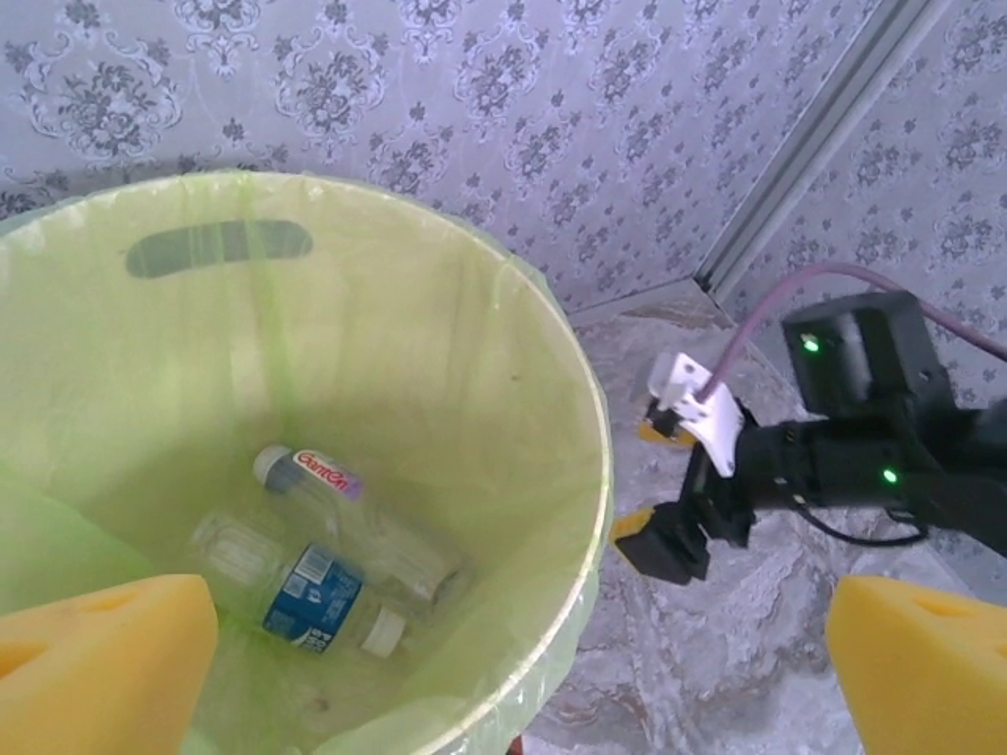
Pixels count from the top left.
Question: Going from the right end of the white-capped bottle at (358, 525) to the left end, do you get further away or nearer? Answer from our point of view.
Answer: further away

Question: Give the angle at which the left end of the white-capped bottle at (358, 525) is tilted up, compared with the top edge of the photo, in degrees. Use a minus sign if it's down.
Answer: 38

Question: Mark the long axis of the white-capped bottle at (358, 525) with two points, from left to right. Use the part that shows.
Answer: (262, 450) and (454, 599)

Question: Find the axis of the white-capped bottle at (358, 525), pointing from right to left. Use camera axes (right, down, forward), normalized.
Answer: [-0.80, -0.59, 0.10]

